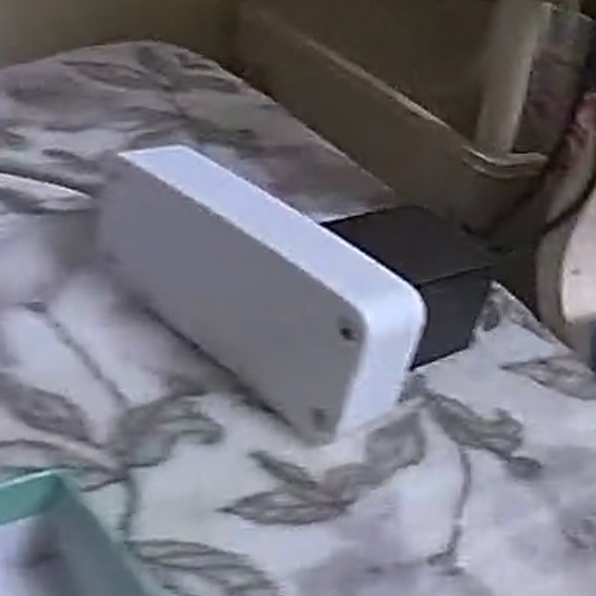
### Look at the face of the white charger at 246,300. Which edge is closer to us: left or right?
right

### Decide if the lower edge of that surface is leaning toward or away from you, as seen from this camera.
away

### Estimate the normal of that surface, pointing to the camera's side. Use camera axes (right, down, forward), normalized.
x=-0.66, y=0.21, z=-0.72

